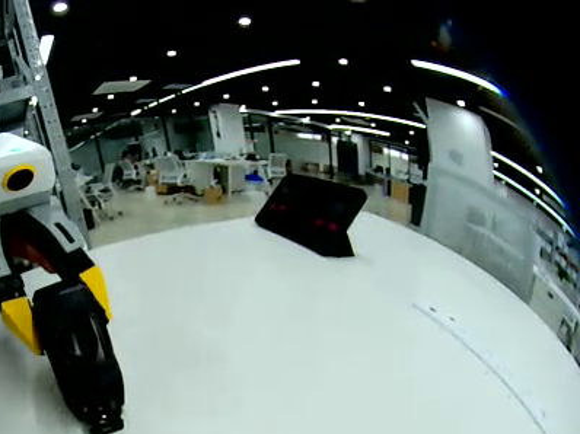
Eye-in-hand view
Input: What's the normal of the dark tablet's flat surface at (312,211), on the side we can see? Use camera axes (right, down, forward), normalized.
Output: (-0.57, -0.55, -0.61)
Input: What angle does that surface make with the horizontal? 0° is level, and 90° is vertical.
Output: 50 degrees.
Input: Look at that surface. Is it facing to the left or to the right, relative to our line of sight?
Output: Left.
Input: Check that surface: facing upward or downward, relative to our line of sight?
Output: Up.
